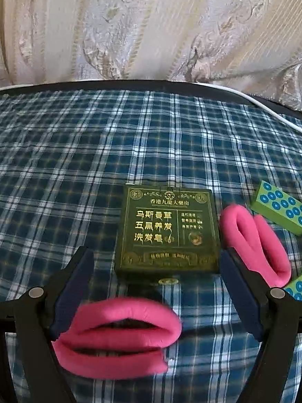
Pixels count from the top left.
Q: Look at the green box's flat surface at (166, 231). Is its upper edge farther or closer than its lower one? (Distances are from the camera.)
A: Farther
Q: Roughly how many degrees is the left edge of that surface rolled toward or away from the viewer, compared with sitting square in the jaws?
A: 3° toward
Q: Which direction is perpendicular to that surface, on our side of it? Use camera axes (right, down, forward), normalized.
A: (0.05, -0.57, -0.82)
